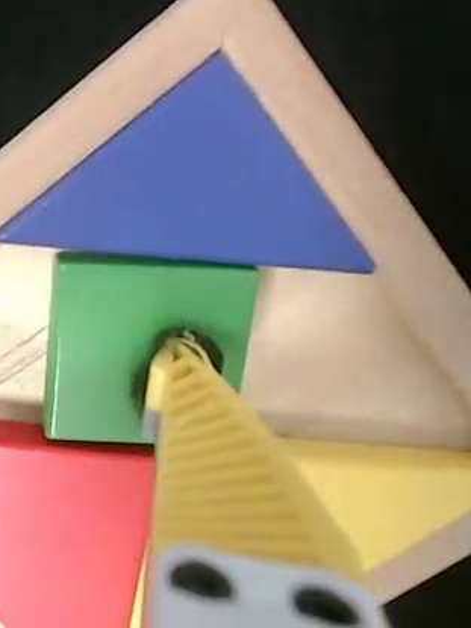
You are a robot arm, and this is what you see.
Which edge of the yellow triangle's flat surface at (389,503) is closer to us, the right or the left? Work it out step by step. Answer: Normal (right, down, forward): (0.28, 0.41, -0.87)
Result: left
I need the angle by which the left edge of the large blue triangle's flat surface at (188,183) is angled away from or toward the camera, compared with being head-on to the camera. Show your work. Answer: Normal (right, down, forward): (0.30, 0.42, -0.86)
Result: 15° toward
